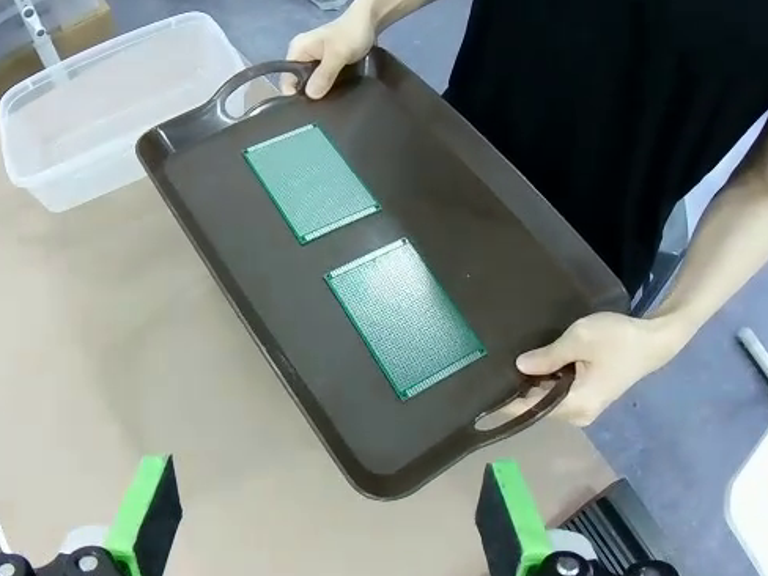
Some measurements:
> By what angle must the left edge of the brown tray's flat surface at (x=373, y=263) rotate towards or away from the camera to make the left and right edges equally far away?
turn it 8 deg away from the camera
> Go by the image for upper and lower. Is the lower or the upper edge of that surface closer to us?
the lower edge
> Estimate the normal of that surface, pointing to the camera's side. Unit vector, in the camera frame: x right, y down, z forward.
[0.13, -0.48, -0.87]
